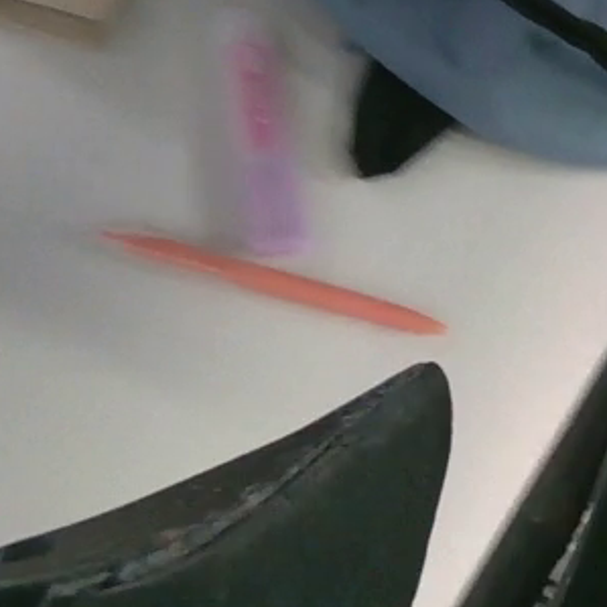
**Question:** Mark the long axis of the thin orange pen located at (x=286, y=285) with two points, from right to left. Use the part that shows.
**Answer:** (x=445, y=331) and (x=102, y=233)

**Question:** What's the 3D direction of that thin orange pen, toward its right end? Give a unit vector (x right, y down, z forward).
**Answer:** [0.95, 0.30, -0.05]

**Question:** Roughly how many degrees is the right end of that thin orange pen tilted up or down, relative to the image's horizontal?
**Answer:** down by 16 deg

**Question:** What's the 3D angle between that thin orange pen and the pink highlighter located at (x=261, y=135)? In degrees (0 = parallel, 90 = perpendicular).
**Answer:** 66 deg

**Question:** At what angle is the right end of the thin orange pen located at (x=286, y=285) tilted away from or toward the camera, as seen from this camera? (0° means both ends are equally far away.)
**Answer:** toward the camera by 4 deg

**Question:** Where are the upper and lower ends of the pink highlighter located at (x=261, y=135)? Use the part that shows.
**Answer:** (x=247, y=11) and (x=275, y=254)

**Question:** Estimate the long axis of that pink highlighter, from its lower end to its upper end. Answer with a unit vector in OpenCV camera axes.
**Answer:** [-0.11, -0.94, 0.31]

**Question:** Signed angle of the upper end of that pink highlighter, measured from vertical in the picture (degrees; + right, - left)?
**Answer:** -6

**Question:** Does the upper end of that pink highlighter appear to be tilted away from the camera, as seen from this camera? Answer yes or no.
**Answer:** yes

